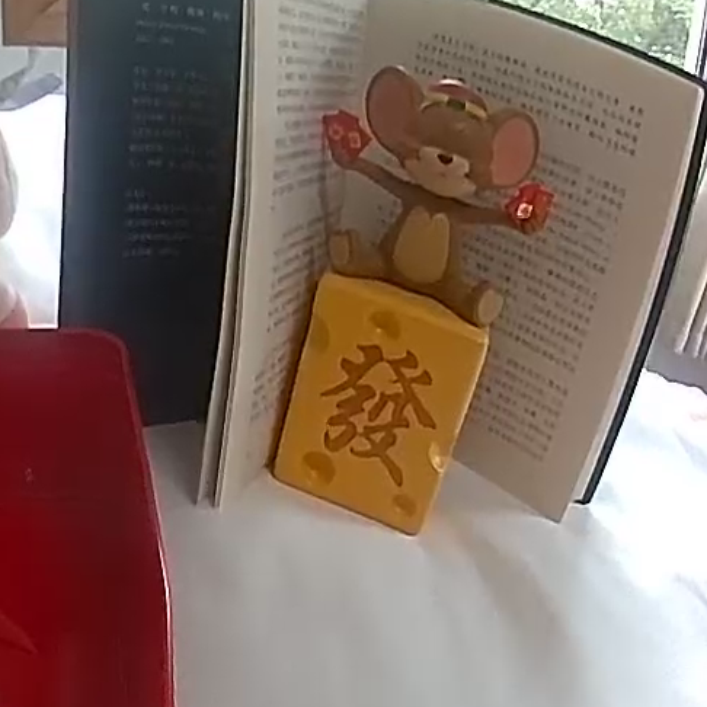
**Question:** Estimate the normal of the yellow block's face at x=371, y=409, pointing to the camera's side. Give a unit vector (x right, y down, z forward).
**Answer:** [-0.14, 0.26, -0.96]

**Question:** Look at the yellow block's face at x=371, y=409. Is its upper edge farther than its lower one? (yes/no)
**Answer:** No.

